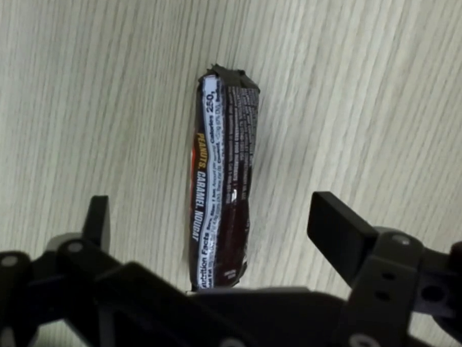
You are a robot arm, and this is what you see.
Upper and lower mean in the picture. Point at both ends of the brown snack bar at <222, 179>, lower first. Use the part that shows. <212, 293> and <231, 65>
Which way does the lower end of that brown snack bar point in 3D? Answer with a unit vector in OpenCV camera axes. [-0.09, 0.98, 0.18]
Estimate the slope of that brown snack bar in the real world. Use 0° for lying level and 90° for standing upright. 1 degree.
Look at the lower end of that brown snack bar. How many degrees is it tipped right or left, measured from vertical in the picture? Left by 5 degrees.
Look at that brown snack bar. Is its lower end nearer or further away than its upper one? Further away.
